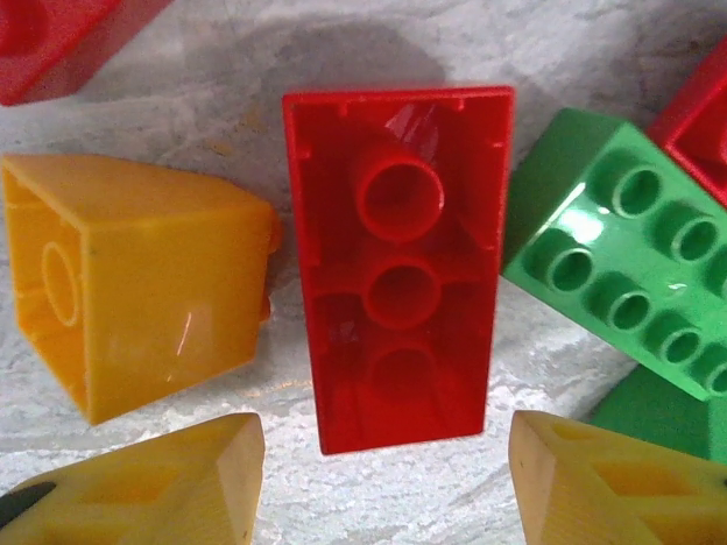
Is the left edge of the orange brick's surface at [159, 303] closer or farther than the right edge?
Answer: Closer.
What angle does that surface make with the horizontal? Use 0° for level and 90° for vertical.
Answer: 43 deg.
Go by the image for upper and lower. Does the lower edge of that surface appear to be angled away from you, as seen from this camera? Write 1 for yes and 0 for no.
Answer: 1
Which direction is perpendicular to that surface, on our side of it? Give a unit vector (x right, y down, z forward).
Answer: [0.75, 0.40, -0.52]
